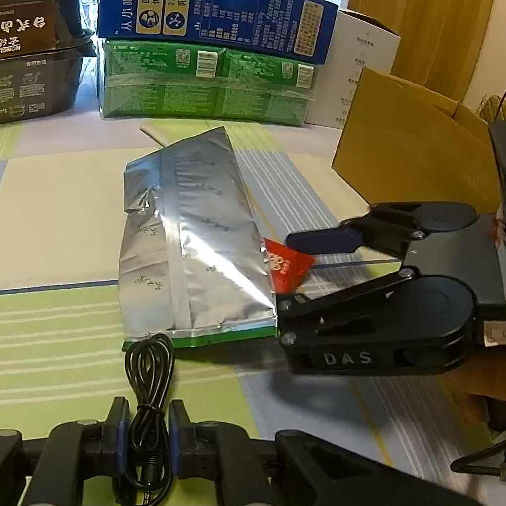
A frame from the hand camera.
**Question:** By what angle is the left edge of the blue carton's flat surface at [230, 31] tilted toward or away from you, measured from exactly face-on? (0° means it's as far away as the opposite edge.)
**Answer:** toward me by 21 degrees

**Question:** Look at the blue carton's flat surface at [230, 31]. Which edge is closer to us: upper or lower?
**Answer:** the upper edge

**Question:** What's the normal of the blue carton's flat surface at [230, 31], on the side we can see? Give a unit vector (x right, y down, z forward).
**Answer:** (0.35, 0.68, -0.65)

